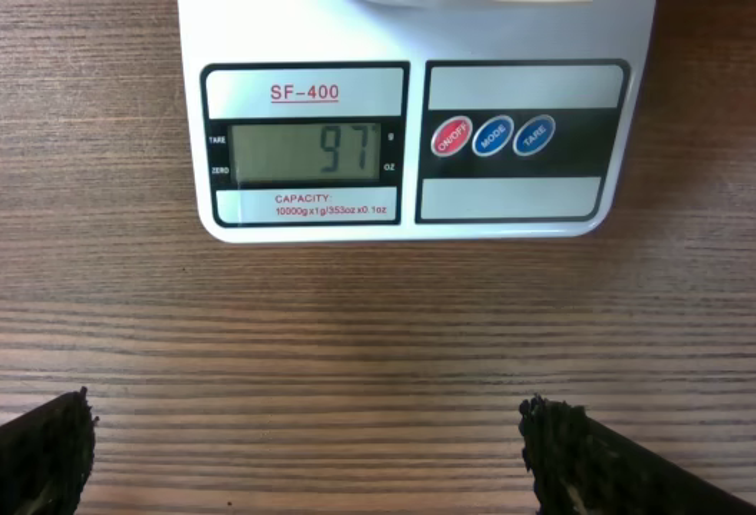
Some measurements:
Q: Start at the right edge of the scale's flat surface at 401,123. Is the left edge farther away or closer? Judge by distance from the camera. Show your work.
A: Normal (right, down, forward): (0.13, 0.37, -0.92)
Result: closer
